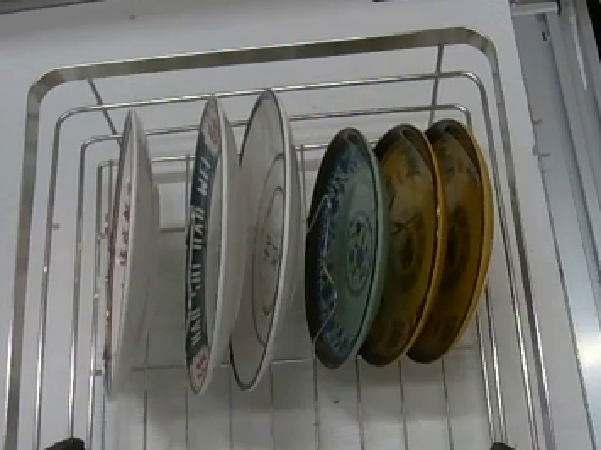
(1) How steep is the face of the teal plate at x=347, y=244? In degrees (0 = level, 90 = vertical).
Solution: 59°
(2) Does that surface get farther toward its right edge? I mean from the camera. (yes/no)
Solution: No
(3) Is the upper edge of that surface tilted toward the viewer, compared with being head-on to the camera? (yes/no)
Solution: No
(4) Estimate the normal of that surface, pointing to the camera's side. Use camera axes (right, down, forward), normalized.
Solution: (-0.89, -0.13, -0.43)
